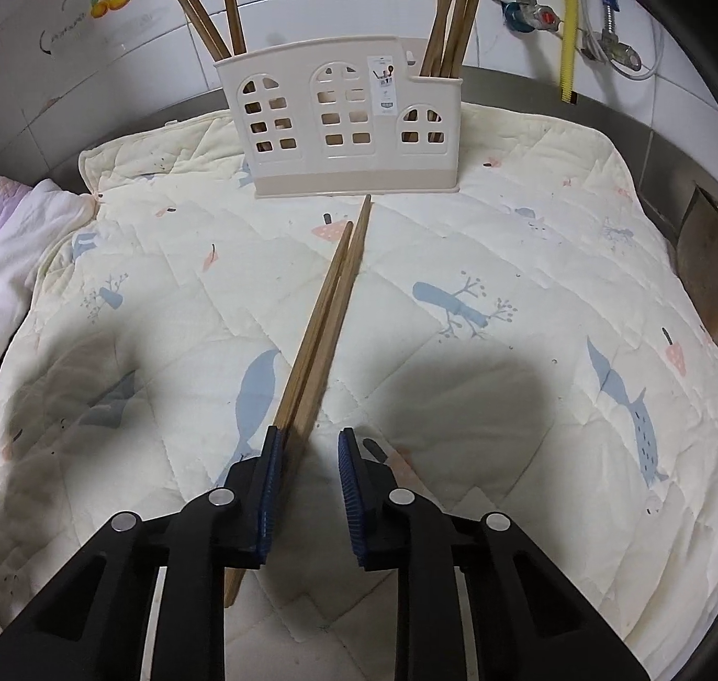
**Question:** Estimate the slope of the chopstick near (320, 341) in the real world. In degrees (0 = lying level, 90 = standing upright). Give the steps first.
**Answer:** Ends: upper (365, 194); lower (274, 489)
Axis, lower to upper (right, down, forward): [0.18, -0.79, 0.58]
Up: [-0.05, -0.61, -0.79]
Result: 1 degree

